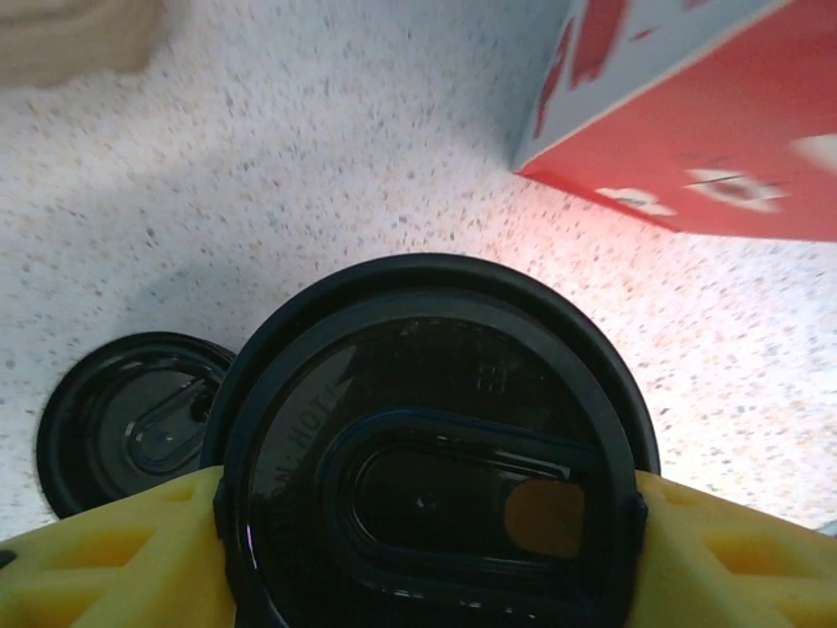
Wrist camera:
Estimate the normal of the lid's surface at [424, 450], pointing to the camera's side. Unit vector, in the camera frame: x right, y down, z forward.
x=0.01, y=-0.16, z=-0.99
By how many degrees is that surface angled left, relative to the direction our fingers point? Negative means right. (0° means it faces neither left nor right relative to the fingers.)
-2
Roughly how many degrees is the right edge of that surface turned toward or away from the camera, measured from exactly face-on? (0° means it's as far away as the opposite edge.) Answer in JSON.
{"direction": "away", "degrees": 1}
